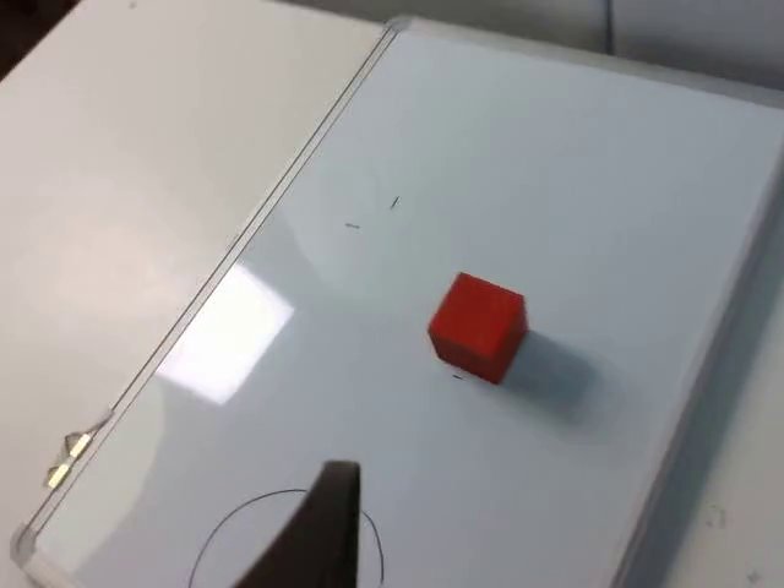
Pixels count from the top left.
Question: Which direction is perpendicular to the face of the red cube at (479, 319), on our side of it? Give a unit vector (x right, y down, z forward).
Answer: [-0.24, -0.45, -0.86]

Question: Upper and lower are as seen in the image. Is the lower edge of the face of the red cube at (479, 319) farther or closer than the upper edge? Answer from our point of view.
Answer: closer

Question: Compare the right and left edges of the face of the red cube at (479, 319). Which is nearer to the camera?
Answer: right

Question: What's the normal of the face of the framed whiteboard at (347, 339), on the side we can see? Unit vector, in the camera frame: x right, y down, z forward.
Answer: [-0.26, -0.48, -0.84]

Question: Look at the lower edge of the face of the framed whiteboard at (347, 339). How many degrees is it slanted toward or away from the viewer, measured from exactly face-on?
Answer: toward by 26 deg

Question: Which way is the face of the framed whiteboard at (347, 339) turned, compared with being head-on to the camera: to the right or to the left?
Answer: left

